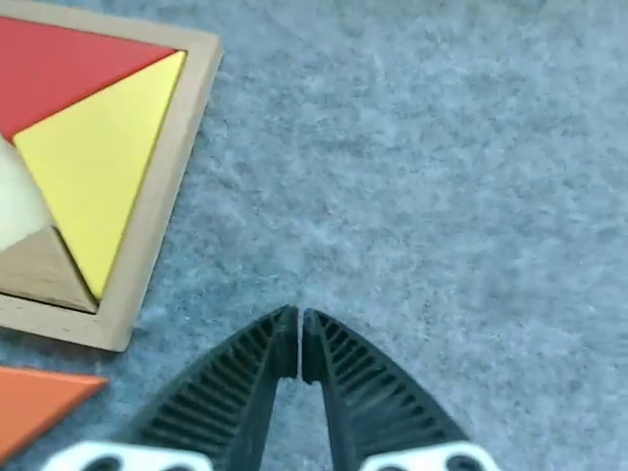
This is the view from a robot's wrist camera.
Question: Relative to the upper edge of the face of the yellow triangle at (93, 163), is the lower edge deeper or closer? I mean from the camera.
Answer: Closer.

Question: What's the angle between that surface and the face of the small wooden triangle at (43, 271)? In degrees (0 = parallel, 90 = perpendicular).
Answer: 2 degrees.

